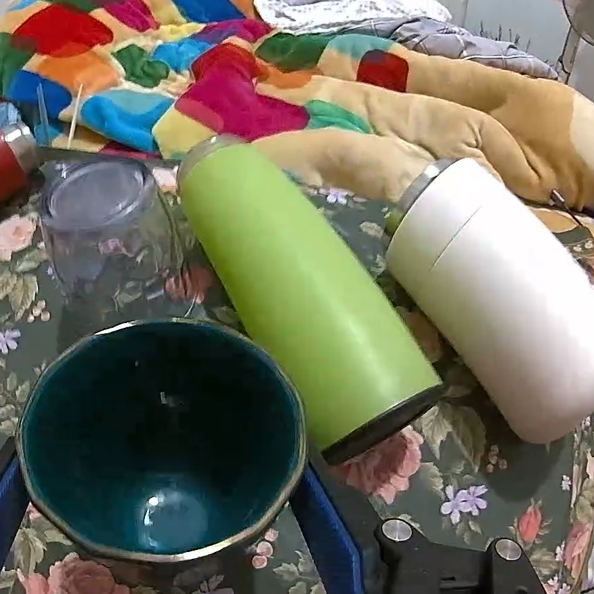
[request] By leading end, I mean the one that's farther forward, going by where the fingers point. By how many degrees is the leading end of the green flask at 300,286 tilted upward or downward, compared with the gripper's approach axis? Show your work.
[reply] Ends: upper 192,149; lower 393,433
Axis, lower to upper (right, down, forward): [-0.50, -0.72, 0.47]
Fingers: [-0.33, -0.16, 0.93]
Result: 40° up
